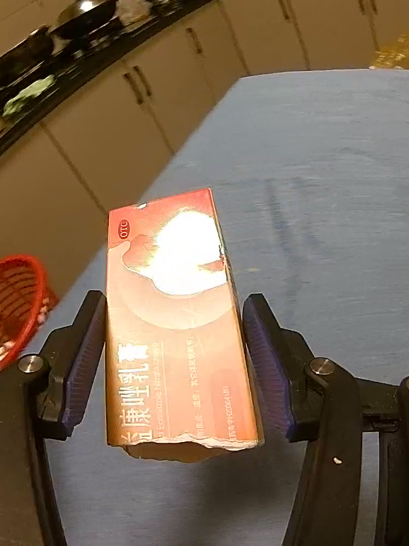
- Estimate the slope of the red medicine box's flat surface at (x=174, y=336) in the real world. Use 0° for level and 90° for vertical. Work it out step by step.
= Normal (right, down, forward): (-0.12, -0.50, -0.86)
Up: (-0.33, -0.57, -0.75)
Result: 15°
